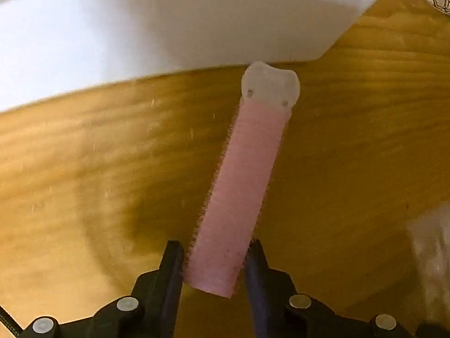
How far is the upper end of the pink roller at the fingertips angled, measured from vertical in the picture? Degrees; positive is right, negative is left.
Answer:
17
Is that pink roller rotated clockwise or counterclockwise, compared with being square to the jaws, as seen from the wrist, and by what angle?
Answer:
21 degrees clockwise
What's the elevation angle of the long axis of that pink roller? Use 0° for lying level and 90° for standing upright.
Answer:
2 degrees
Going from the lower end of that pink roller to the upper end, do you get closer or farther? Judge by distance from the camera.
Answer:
farther
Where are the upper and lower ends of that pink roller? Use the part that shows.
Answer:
(276, 65) and (204, 292)
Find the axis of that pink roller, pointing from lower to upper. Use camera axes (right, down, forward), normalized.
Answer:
x=0.31, y=-0.91, z=0.28
